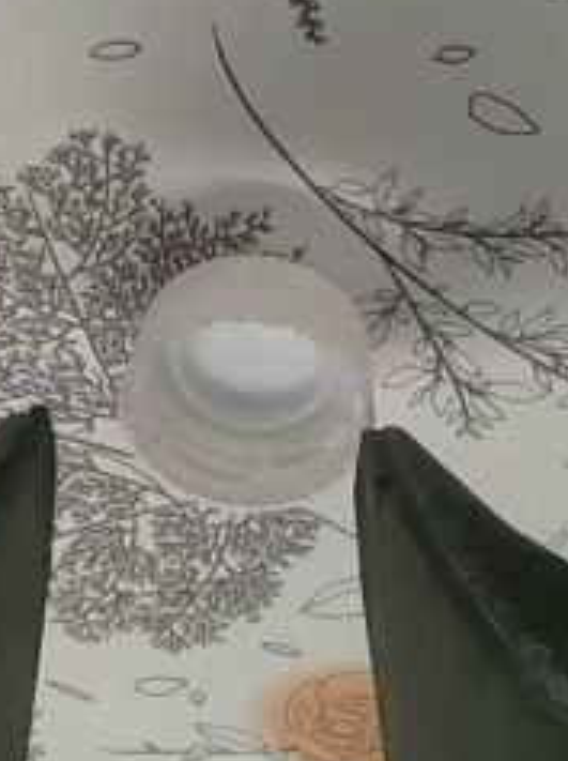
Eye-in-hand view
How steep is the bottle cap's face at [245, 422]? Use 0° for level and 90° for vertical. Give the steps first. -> Normal (right, down, forward): x=0.04, y=0.18, z=-0.98
Up: x=-0.06, y=0.62, z=-0.78
Result: 29°
